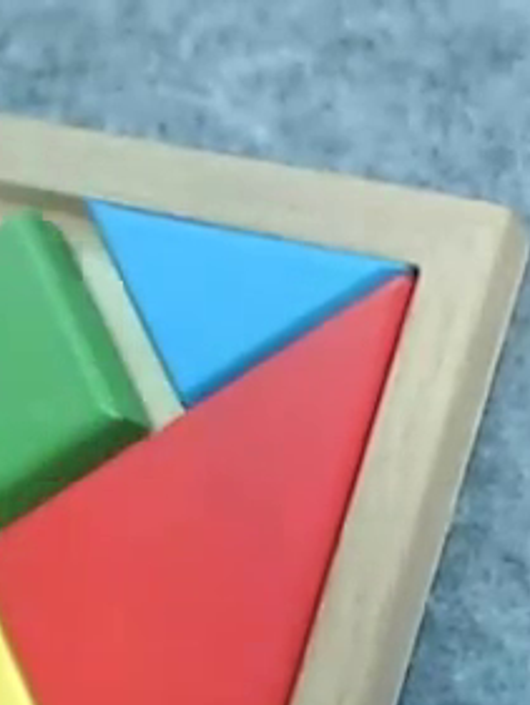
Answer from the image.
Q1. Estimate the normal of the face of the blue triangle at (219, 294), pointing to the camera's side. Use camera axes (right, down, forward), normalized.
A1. (-0.48, -0.37, -0.79)

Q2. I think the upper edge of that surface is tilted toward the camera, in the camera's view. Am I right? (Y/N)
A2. N

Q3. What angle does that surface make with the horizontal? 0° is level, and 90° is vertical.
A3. 3 deg.

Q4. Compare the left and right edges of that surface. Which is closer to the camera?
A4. Right.

